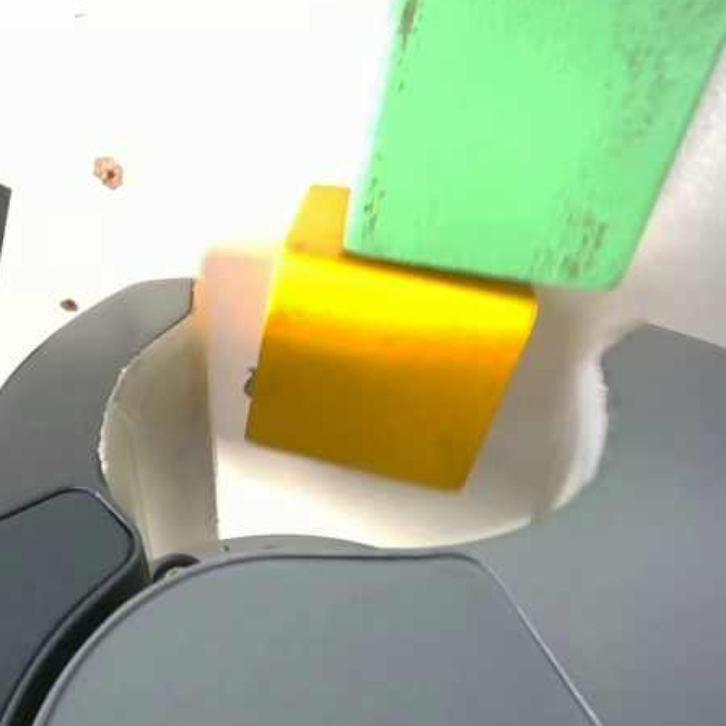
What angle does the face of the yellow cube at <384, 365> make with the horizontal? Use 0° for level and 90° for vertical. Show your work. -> Normal (right, down, forward): [-0.04, 0.47, -0.88]
Up: [-0.07, 0.50, -0.86]
Result: 3 degrees
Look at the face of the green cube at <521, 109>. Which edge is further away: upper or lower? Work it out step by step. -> Normal (right, down, forward): [-0.04, 0.49, -0.87]
Result: the lower edge
